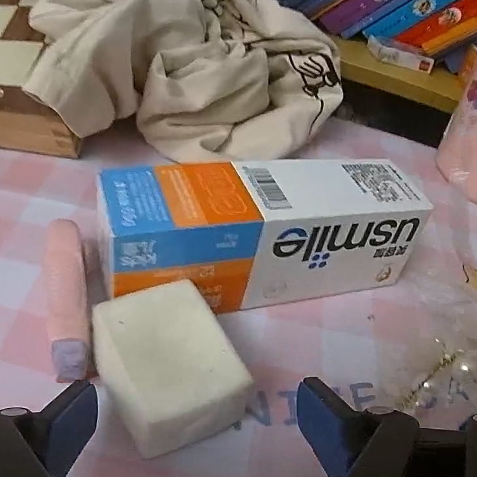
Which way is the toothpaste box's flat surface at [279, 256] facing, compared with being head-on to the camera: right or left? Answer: right
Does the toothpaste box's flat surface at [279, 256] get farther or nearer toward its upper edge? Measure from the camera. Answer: nearer
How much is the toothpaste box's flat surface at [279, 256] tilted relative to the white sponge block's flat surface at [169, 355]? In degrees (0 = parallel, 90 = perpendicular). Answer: 81 degrees
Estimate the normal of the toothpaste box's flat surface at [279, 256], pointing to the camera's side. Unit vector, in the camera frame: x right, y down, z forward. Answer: x=0.34, y=0.65, z=-0.68
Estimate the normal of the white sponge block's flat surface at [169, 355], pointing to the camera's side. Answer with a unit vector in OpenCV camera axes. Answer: x=0.14, y=-0.64, z=-0.75
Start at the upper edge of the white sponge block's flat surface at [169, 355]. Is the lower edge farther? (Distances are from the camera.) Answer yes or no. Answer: no
